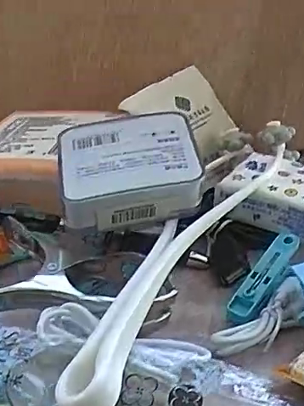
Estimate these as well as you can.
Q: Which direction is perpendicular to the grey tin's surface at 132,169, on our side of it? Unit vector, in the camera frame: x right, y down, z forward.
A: [0.00, -0.73, -0.68]
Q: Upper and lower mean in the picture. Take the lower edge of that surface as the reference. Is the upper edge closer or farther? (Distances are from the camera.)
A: Farther
